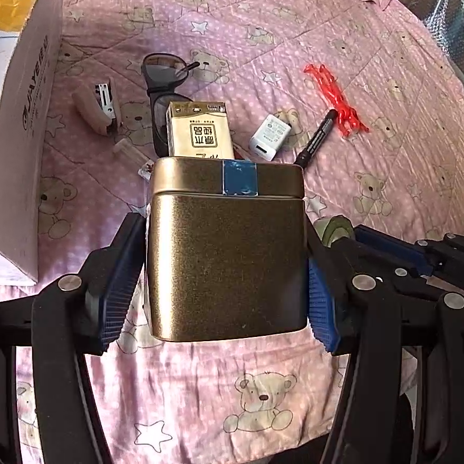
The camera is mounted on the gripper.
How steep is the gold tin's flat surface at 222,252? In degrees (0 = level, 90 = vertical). 18 degrees
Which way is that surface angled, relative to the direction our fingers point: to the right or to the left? Right
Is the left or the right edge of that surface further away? Right
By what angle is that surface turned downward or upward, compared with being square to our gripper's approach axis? 34 degrees up
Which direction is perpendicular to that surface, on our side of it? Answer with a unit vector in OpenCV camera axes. [0.28, -0.03, -0.96]
